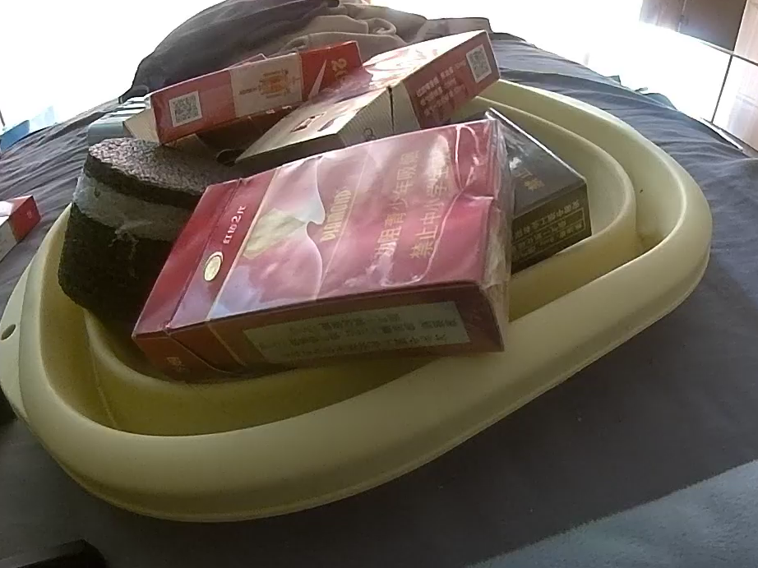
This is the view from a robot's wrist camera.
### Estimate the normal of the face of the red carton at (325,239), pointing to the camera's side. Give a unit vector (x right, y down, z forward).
[-0.32, -0.67, -0.67]

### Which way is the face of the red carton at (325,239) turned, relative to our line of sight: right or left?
Left

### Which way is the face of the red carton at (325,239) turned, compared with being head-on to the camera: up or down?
Up

